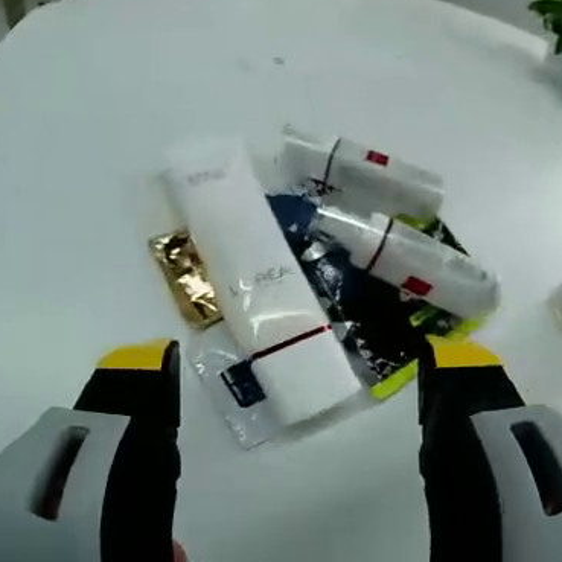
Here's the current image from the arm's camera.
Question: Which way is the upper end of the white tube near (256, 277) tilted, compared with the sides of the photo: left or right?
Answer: Left

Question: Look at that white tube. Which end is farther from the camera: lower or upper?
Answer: The upper end

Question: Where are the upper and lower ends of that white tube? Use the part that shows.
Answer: (196, 139) and (323, 410)

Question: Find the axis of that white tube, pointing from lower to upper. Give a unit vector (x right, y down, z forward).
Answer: (-0.41, -0.82, 0.39)

